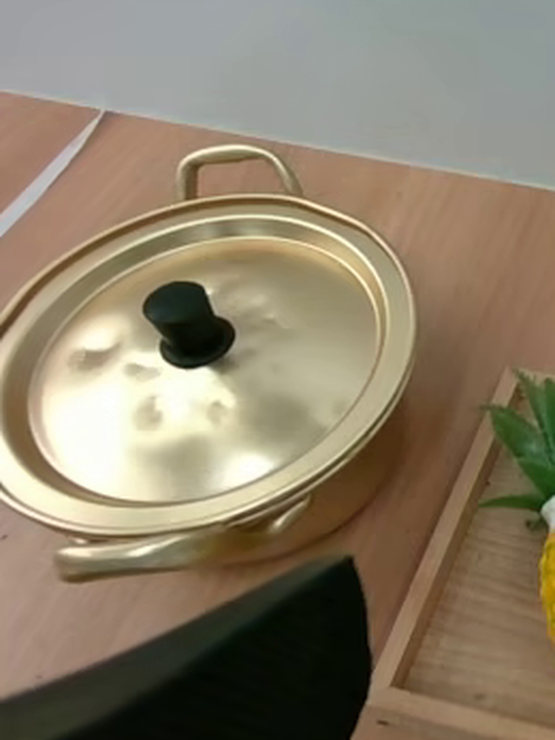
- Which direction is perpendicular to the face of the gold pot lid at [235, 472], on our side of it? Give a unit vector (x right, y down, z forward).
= [-0.35, -0.58, -0.74]
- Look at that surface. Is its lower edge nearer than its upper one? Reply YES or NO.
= YES
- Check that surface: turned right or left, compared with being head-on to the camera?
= Left.
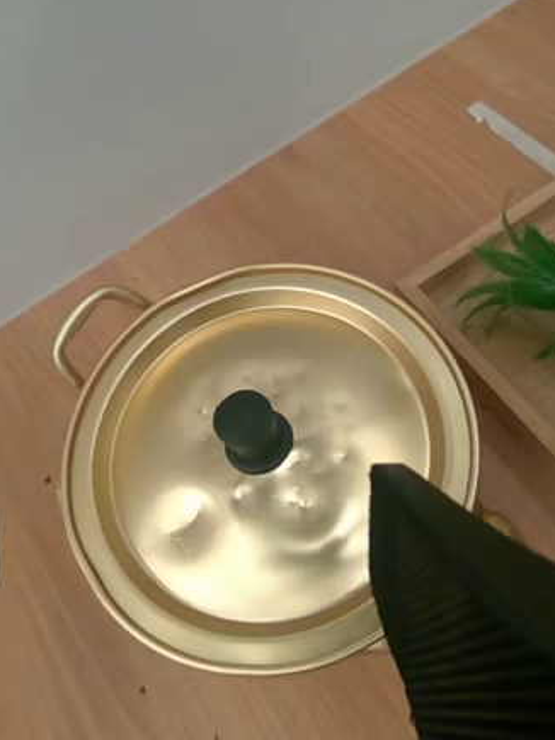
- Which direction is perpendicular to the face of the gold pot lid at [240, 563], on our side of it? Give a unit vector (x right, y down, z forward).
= [-0.21, -0.43, -0.88]
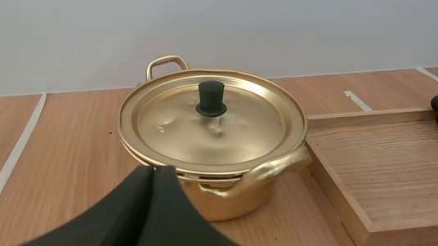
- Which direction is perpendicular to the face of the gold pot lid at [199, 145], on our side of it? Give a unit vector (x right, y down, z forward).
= [0.04, -0.82, -0.57]
